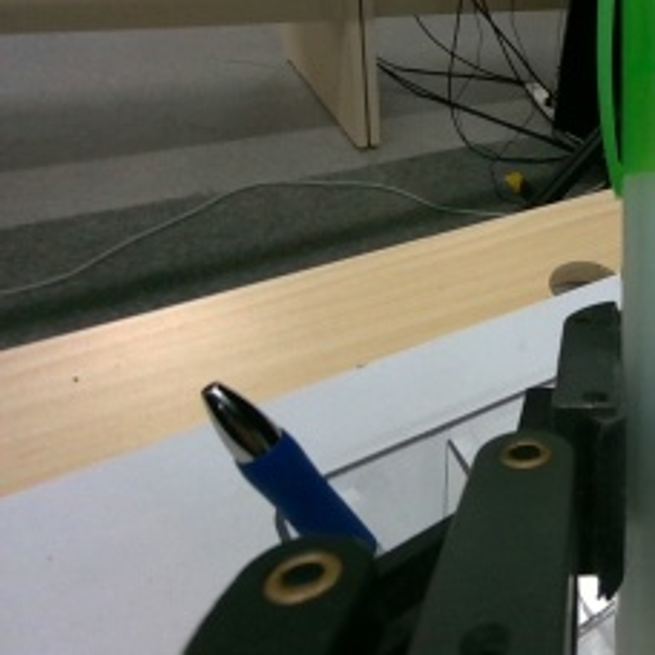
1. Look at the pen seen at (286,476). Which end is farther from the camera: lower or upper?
The lower end.
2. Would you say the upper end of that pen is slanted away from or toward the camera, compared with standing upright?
Away from the camera.
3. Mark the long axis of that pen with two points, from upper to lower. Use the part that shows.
(205,389) and (364,560)
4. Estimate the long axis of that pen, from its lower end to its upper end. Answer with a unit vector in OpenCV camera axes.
x=-0.53, y=-0.78, z=-0.34
